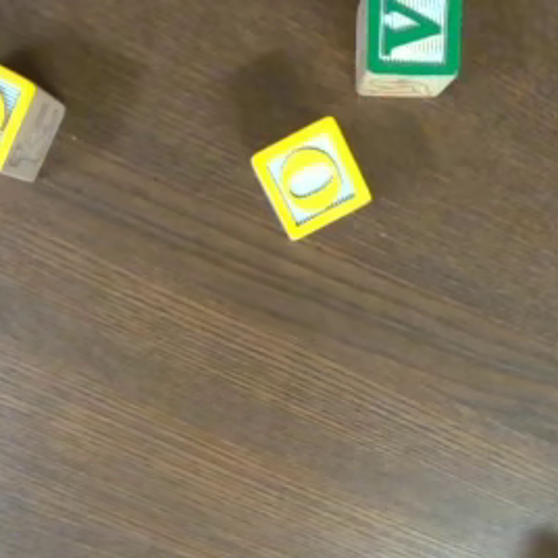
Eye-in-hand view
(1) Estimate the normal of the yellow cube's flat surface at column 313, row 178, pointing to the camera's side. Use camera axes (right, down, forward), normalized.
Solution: [-0.02, 0.04, -1.00]
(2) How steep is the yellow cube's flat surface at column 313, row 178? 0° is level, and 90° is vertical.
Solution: 1 degree
